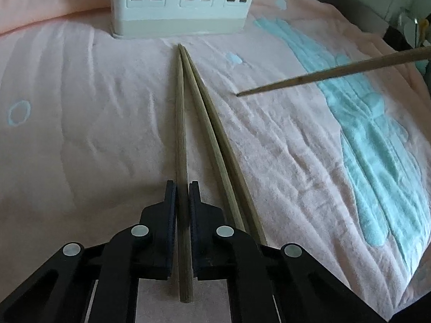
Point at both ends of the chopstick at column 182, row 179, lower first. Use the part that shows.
column 185, row 302 and column 179, row 53
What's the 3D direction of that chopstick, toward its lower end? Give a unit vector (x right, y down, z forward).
(0.11, 0.86, -0.50)
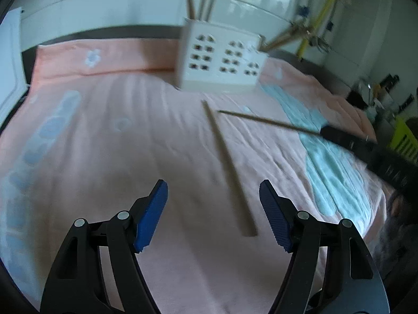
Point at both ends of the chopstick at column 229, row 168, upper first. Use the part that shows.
column 205, row 99 and column 252, row 236
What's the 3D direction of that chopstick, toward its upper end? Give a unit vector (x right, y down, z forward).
(-0.20, -0.77, 0.60)
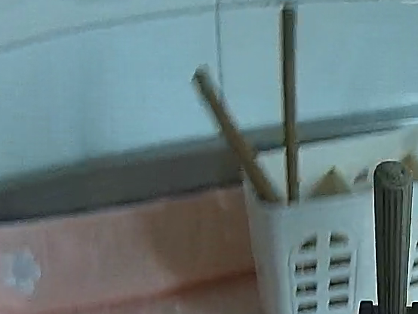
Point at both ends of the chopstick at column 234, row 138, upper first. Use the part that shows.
column 196, row 69 and column 274, row 205
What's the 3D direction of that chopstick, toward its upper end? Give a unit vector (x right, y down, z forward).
(-0.43, -0.61, -0.67)
